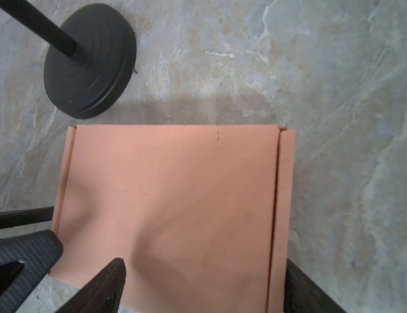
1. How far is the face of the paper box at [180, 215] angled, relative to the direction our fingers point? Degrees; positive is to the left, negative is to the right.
22
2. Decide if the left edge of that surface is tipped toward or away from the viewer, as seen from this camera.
Away from the viewer
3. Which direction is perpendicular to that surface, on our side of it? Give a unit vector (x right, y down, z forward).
x=-0.27, y=-0.20, z=-0.94
